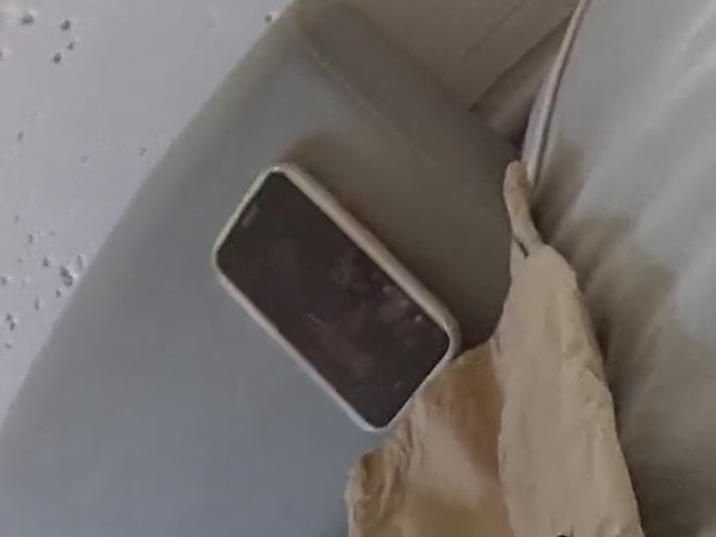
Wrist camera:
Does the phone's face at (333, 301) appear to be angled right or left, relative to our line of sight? left
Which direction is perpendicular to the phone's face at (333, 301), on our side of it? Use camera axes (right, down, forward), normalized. (-0.44, 0.09, -0.89)
